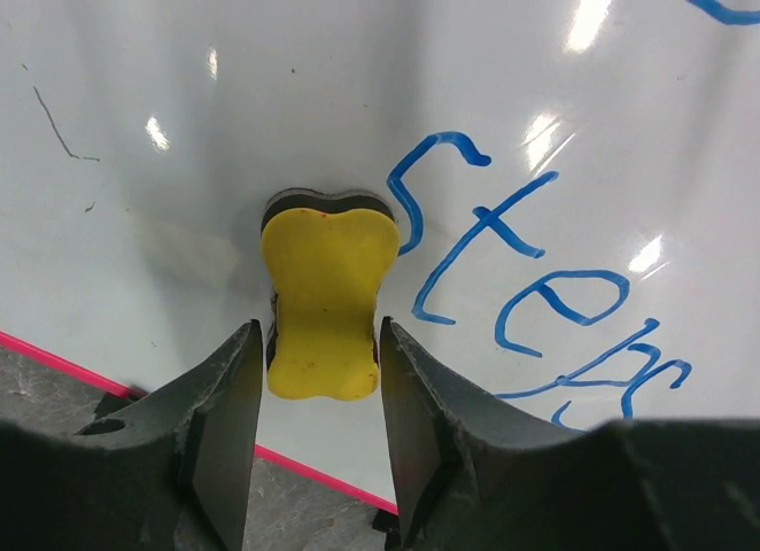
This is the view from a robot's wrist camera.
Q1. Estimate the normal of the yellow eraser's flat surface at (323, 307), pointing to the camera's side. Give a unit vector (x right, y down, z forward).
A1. [0.09, 0.35, -0.93]

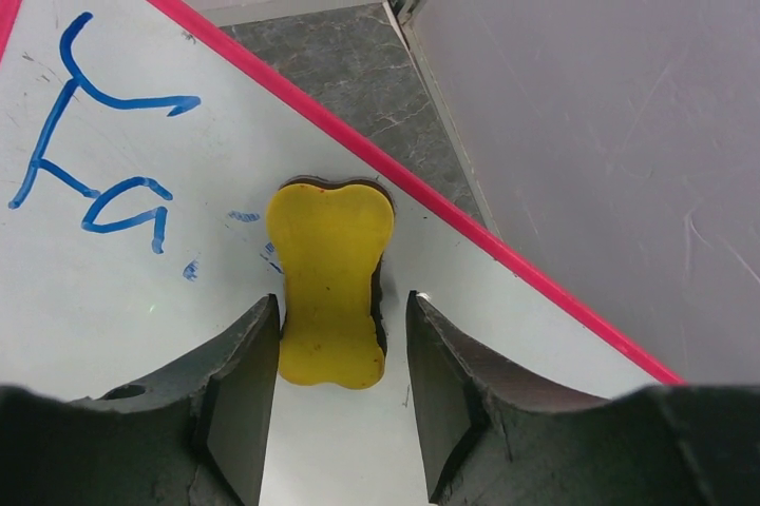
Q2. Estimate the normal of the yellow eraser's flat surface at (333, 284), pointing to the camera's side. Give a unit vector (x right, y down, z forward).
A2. [0.04, 0.23, -0.97]

